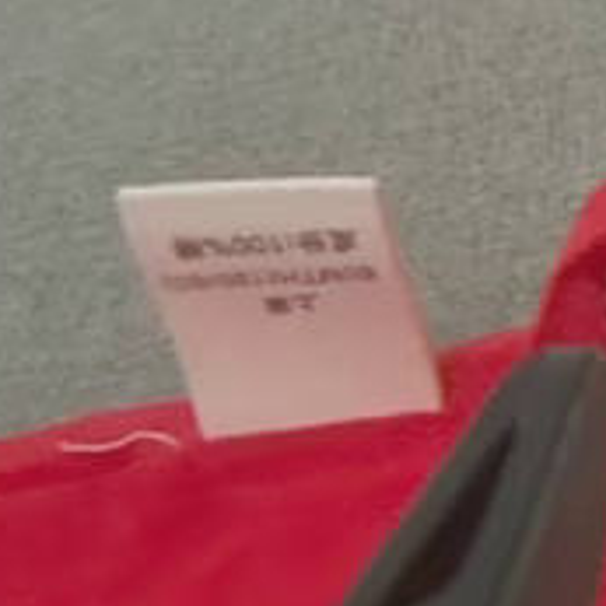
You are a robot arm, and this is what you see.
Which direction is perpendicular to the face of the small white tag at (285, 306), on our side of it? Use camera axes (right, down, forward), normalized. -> x=-0.23, y=0.64, z=-0.73
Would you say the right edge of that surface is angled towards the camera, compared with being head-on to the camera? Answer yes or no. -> yes
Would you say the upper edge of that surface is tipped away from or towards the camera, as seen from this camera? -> towards
